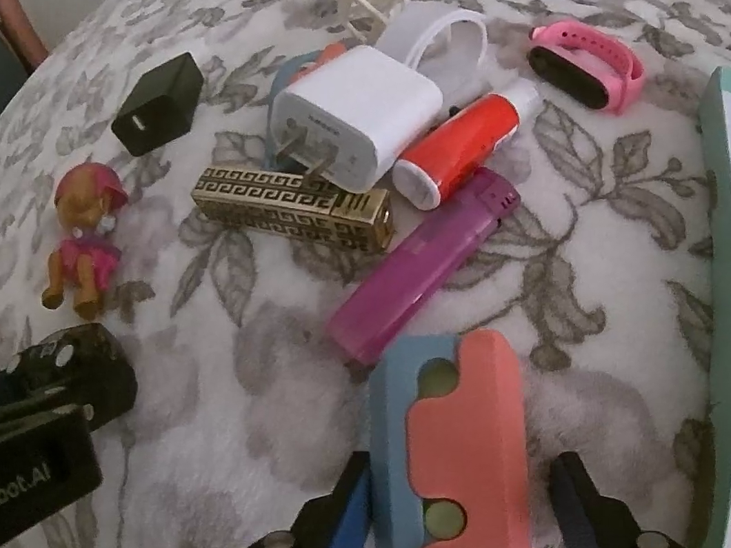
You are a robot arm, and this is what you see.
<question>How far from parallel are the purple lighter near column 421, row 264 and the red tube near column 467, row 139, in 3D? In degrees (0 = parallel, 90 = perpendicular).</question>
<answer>6 degrees</answer>
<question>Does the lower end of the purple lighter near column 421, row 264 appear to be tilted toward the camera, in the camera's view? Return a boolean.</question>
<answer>true</answer>
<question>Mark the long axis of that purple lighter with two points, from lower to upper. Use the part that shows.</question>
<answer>column 340, row 351 and column 505, row 179</answer>
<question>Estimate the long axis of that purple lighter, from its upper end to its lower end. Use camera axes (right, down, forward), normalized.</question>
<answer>[-0.68, 0.71, -0.17]</answer>
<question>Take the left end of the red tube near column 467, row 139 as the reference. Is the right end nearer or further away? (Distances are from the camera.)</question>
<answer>further away</answer>
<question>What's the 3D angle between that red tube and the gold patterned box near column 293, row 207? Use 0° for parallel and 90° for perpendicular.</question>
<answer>70 degrees</answer>
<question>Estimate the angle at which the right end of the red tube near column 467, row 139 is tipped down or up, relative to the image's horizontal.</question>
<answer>39 degrees up</answer>
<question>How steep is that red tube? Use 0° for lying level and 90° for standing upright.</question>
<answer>5 degrees</answer>
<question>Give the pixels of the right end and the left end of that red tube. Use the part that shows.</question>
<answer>column 535, row 88 and column 401, row 195</answer>
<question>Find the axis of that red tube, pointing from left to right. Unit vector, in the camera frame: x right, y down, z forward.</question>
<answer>[0.68, -0.68, 0.27]</answer>
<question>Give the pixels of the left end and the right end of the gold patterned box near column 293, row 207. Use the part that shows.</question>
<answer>column 193, row 188 and column 394, row 231</answer>
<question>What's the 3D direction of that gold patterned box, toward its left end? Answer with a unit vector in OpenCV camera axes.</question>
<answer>[-0.91, -0.26, 0.32]</answer>
